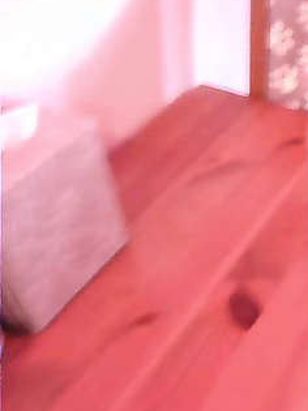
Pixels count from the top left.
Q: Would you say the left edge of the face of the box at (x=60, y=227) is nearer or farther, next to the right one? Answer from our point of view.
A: nearer
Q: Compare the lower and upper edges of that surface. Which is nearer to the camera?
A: upper
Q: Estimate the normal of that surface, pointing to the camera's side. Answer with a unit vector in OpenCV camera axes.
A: (0.81, 0.26, -0.52)
